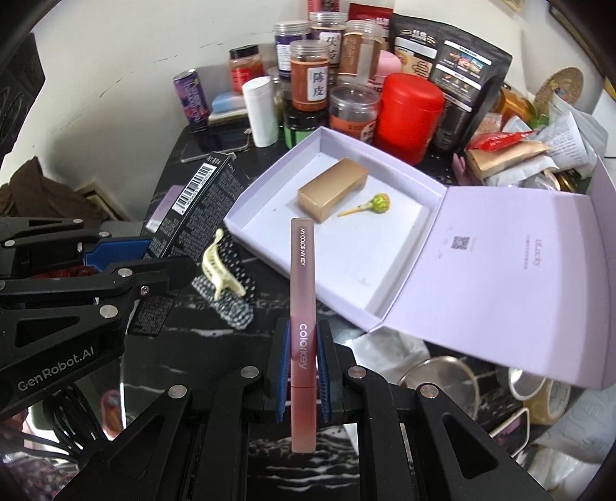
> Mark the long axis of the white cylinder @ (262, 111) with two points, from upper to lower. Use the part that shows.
(256, 77) and (268, 146)
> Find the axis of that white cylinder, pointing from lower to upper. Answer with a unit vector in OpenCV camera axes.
[-0.01, -0.45, -0.89]
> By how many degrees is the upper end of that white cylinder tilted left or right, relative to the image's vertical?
10° left
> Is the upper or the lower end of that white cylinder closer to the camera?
the upper end
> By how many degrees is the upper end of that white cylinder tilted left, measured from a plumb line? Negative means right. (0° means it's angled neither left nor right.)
-1
